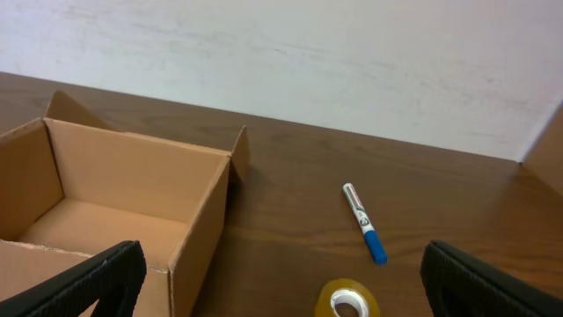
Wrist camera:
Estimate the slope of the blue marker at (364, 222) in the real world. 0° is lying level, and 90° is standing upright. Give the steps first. Ends: upper (345, 183); lower (383, 263)
Axis, lower to upper (right, down, forward): x=-0.11, y=-0.56, z=0.82
Up: x=0.17, y=-0.84, z=-0.51
Result: 2 degrees
